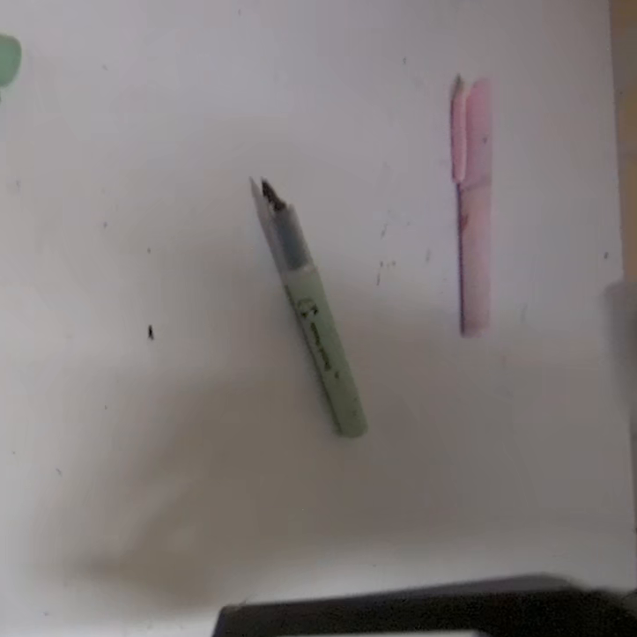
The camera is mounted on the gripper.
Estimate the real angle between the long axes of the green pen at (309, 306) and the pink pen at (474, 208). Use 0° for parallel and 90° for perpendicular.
31°
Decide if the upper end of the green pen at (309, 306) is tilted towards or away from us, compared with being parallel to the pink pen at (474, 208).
Towards
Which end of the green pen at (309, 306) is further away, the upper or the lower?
Lower
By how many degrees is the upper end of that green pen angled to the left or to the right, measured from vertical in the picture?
Left by 20°
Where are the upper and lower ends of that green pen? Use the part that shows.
(262, 174) and (357, 437)
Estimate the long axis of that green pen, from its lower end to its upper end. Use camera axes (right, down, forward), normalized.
x=-0.35, y=-0.90, z=-0.24
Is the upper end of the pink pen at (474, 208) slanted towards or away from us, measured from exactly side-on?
Away
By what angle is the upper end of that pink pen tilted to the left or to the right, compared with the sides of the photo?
Left by 1°
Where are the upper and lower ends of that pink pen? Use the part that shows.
(471, 73) and (477, 333)
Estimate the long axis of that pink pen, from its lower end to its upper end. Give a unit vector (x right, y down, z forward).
x=-0.11, y=-0.97, z=0.24
